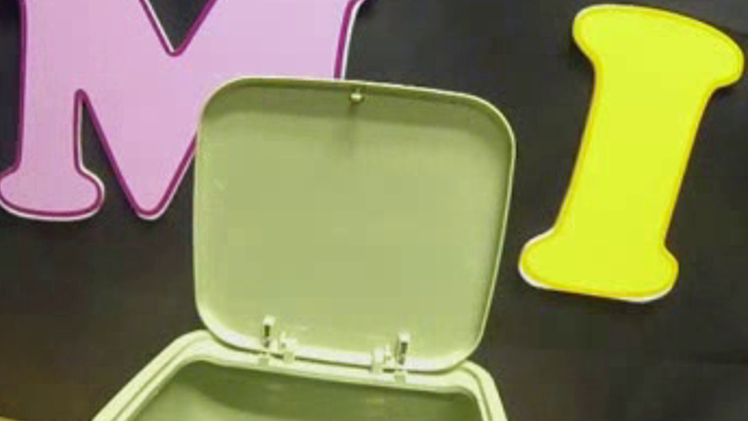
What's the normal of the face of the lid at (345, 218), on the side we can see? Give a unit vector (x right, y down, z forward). [-0.06, 0.19, -0.98]
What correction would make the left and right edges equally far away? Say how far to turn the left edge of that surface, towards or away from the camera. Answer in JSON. {"turn": "towards", "degrees": 6}
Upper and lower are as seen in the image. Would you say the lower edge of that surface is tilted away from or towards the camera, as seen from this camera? Away
